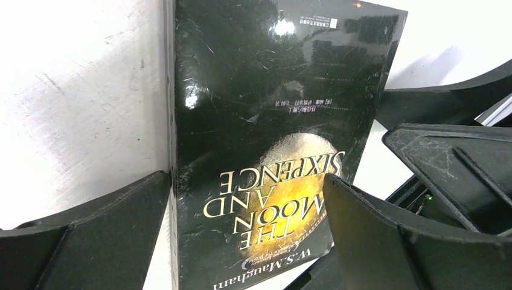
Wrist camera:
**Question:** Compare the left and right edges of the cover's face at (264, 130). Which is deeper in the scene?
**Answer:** right

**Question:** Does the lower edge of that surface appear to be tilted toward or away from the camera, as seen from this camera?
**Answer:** away

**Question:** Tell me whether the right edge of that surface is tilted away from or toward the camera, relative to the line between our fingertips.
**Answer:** away

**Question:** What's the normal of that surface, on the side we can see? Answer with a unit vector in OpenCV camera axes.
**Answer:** x=0.46, y=0.41, z=-0.79

